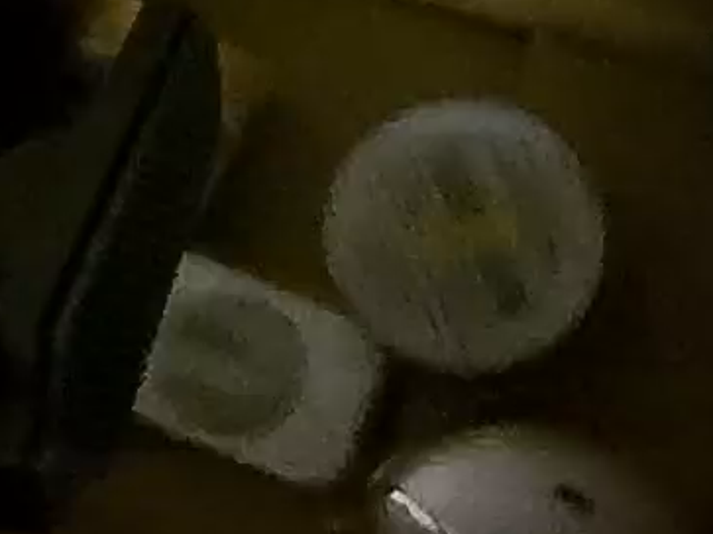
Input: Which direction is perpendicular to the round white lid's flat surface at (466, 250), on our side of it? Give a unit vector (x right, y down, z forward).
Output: x=-0.20, y=-0.02, z=-0.98
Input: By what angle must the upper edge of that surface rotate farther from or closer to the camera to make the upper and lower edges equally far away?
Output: turn it closer to the camera by 2 degrees
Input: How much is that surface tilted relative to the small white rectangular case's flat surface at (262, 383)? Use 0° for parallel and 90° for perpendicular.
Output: 13 degrees
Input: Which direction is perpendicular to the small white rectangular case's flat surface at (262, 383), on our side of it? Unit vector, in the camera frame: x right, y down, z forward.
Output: x=-0.08, y=-0.21, z=-0.98
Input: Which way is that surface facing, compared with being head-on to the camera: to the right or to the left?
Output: left
